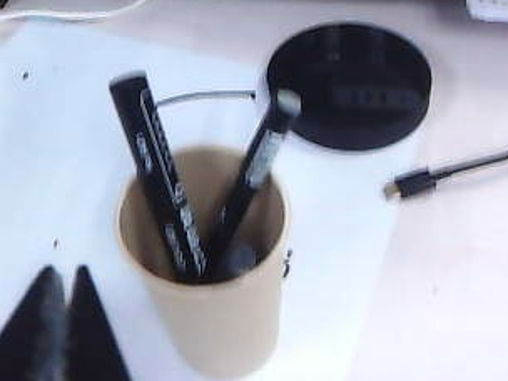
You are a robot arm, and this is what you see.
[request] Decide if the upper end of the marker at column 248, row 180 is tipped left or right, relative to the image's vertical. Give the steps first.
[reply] Ends: upper column 290, row 91; lower column 203, row 273
Result: right
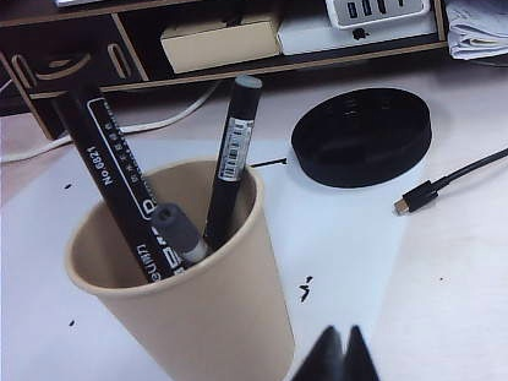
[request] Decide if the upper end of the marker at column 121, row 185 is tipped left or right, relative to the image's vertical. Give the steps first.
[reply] Ends: upper column 77, row 88; lower column 163, row 280
Result: left
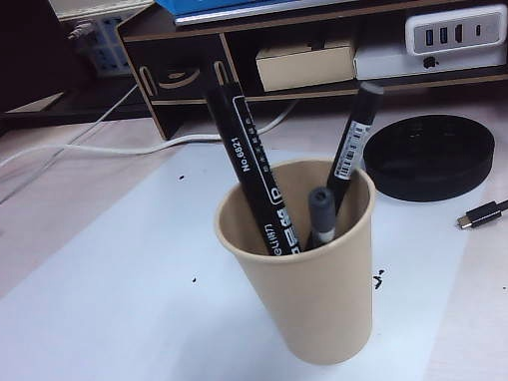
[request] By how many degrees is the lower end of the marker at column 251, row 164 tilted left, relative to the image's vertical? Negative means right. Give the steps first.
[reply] Ends: lower column 287, row 256; upper column 211, row 63
Result: -22
